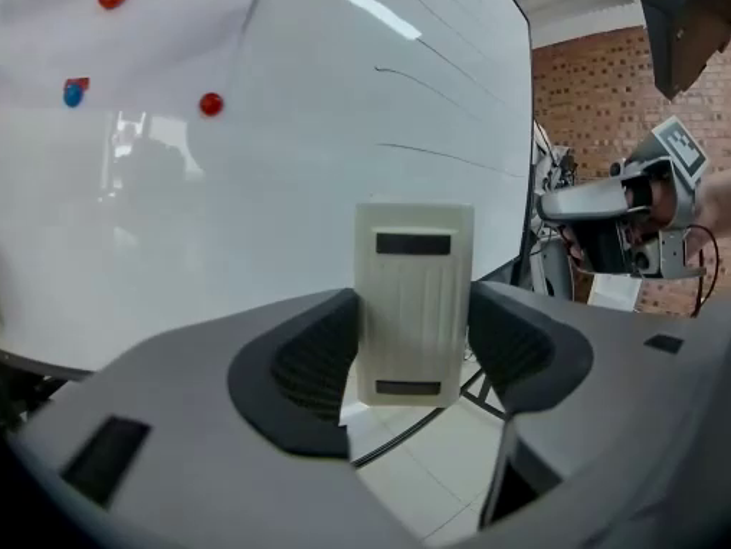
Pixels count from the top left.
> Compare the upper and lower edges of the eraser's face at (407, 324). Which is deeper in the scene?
lower
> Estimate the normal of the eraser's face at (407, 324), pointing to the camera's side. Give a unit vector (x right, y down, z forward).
x=-0.18, y=0.34, z=-0.92
